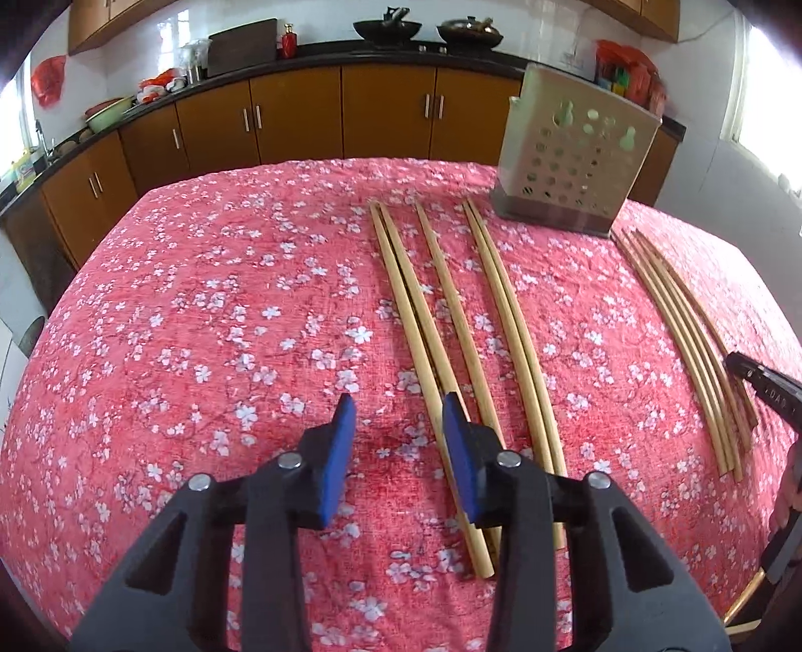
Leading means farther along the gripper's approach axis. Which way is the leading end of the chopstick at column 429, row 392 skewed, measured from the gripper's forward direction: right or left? left
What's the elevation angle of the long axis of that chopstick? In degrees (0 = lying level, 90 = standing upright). 1 degree
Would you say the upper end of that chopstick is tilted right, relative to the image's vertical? no
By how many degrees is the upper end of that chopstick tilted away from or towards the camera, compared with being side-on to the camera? away from the camera by 37 degrees
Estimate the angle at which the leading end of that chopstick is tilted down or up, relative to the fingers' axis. up by 37 degrees
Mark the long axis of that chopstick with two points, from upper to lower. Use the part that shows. column 373, row 202 and column 481, row 579
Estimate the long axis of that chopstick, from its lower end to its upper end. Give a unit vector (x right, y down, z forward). (-0.21, -0.77, 0.60)
